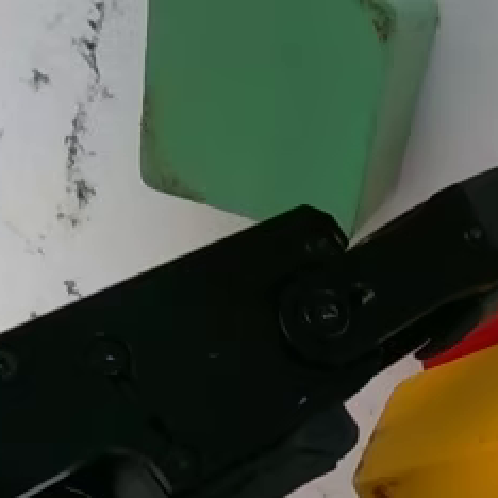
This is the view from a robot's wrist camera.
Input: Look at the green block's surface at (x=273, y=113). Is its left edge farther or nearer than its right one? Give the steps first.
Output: Normal (right, down, forward): x=-0.28, y=0.21, z=-0.94
Result: farther
